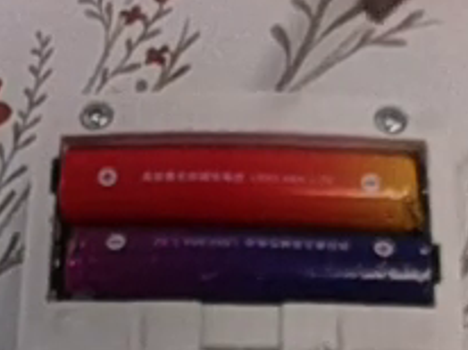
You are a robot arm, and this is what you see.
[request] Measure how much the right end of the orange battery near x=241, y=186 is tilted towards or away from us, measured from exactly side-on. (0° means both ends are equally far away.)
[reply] 0 deg.
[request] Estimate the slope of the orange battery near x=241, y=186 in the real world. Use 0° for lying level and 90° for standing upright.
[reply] 9 deg.
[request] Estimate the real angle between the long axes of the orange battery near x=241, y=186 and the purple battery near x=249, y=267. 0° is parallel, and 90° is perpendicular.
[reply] 2 deg.
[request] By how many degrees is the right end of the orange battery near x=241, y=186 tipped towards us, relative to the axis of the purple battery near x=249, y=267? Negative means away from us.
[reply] -2
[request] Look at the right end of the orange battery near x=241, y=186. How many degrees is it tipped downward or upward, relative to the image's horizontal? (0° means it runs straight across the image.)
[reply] 1 deg downward.
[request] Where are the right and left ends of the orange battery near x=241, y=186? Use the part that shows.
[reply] x=424, y=195 and x=57, y=188
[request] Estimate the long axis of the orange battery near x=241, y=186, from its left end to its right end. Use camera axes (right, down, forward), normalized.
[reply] (1.00, 0.02, 0.00)
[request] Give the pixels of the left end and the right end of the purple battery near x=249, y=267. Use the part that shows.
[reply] x=62, y=262 and x=435, y=279
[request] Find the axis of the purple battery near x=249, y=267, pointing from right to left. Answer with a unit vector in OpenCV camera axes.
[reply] (-1.00, -0.04, 0.03)
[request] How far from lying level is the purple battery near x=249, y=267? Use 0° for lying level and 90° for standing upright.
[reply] 8 deg.
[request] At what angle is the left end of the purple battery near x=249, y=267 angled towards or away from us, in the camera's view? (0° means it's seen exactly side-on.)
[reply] 1 deg away from us.
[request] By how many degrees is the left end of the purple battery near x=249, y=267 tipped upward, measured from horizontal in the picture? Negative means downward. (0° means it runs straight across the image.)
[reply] 3
